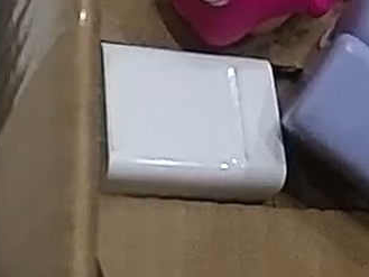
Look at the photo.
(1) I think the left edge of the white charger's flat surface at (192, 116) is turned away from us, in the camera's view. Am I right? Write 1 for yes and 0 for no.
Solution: 0
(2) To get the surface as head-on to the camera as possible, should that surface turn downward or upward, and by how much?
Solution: turn it down by 25 degrees
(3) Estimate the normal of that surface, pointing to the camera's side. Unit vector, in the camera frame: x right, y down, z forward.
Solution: x=0.35, y=-0.38, z=-0.86
